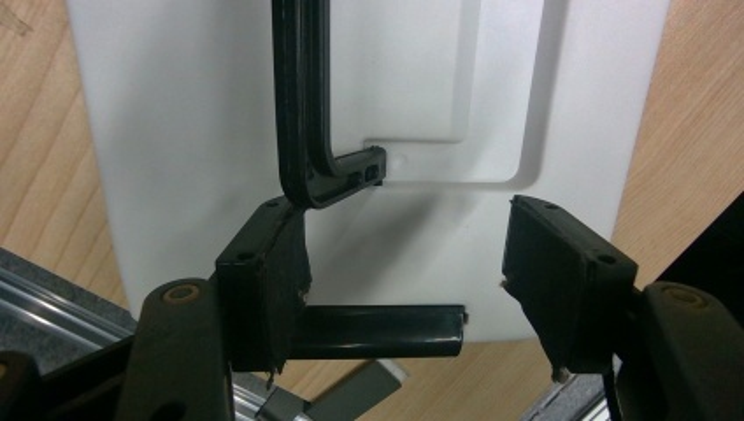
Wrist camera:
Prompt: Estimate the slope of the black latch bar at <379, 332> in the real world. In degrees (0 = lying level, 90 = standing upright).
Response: 4 deg

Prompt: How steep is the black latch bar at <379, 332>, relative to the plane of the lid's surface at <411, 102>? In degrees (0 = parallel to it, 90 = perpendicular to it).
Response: 0 deg

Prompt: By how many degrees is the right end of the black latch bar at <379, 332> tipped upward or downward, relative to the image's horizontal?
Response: upward by 1 deg

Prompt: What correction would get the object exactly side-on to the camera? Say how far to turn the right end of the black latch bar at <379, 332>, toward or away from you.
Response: turn it toward me by 2 deg

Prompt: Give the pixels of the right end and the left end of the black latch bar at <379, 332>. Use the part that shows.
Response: <466, 331> and <292, 333>

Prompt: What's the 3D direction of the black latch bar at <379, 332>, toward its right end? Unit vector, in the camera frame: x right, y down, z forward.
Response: x=1.00, y=0.00, z=0.02

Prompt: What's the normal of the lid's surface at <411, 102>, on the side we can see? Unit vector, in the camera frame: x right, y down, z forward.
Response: x=0.03, y=0.29, z=-0.96

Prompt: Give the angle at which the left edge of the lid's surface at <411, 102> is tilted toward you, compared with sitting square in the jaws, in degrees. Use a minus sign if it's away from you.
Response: 2

